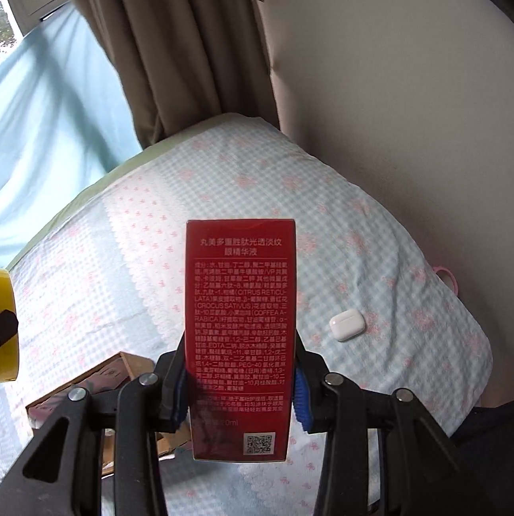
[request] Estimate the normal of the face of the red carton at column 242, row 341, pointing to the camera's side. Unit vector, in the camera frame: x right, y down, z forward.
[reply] (0.03, -0.13, -0.99)
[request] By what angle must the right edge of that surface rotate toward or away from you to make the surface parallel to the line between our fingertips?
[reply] Turn it 2° away from me.
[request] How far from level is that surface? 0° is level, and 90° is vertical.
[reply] 21°.
